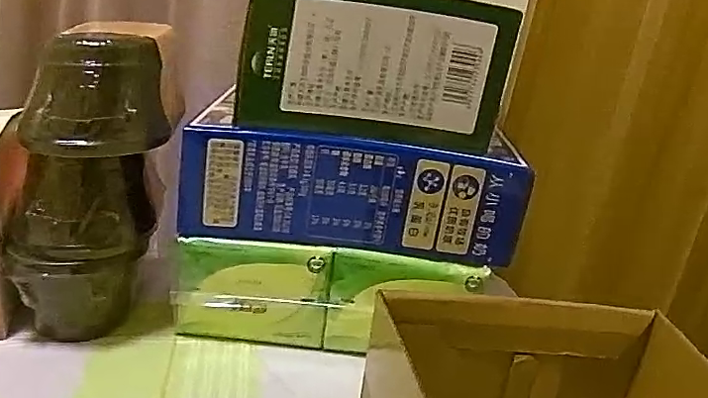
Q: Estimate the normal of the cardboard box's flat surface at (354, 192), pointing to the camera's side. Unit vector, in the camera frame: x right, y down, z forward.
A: x=-0.01, y=0.30, z=-0.95
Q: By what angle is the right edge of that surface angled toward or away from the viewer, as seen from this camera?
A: toward by 1 degree
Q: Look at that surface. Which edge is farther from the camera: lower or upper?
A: lower
